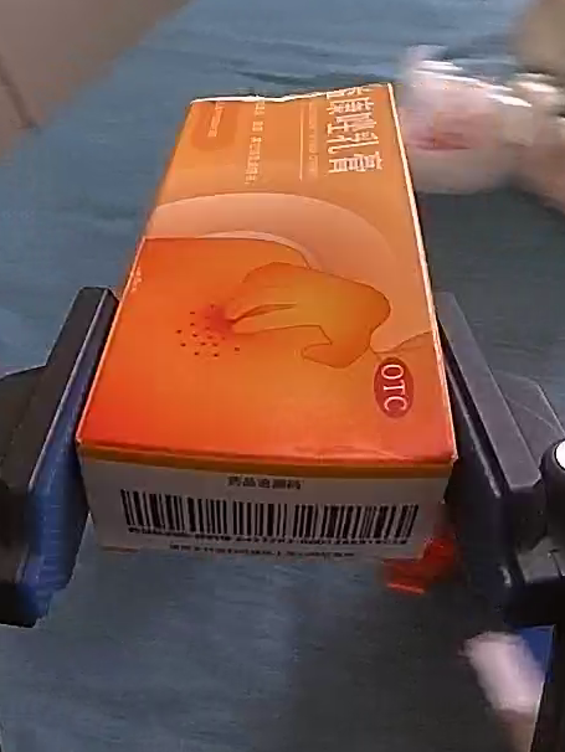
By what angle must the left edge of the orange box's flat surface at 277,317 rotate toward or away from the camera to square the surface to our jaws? turn it 3° toward the camera
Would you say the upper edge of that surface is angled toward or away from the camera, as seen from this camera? away from the camera
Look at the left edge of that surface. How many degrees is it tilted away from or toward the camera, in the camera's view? 2° away from the camera
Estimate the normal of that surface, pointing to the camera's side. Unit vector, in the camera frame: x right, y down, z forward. x=-0.02, y=-0.68, z=-0.73
